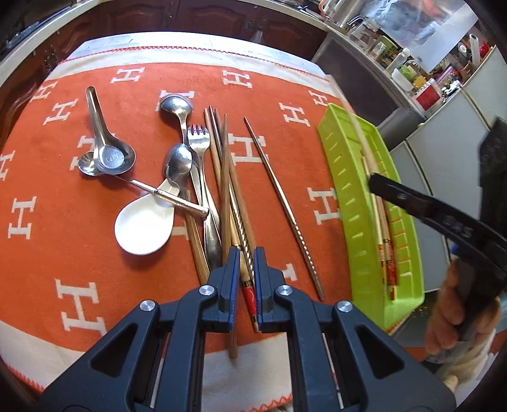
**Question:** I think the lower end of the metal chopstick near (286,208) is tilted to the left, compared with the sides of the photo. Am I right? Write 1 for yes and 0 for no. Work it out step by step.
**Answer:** Ends: lower (323,300); upper (244,117)
Result: 0

